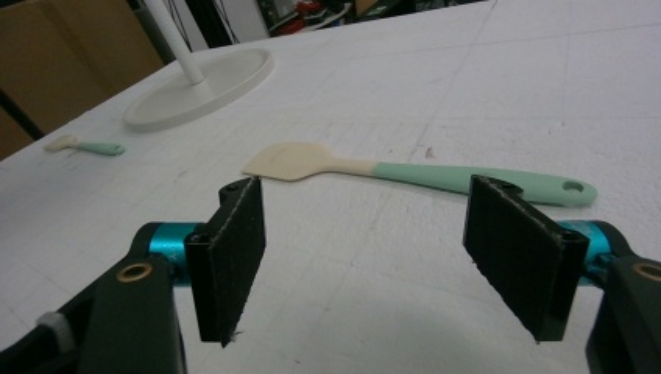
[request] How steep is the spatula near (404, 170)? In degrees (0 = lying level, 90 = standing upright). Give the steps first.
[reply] Ends: right (597, 189); left (245, 155)
Axis, left to right (right, down, forward): x=0.80, y=0.12, z=-0.59
Up: x=-0.29, y=-0.74, z=-0.60
Result: 2°
